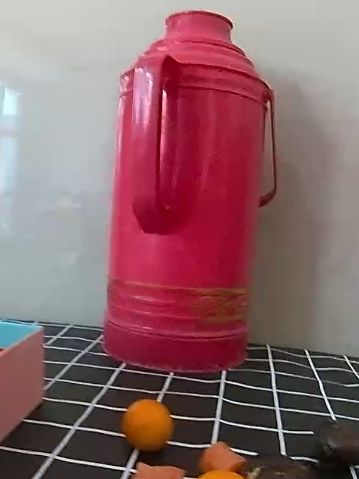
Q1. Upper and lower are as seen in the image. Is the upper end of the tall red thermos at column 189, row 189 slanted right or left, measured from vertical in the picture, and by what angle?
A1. 3 degrees right

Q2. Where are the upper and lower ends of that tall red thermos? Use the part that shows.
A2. column 198, row 10 and column 178, row 373

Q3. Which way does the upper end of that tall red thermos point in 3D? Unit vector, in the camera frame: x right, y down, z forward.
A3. (0.05, -0.99, -0.11)

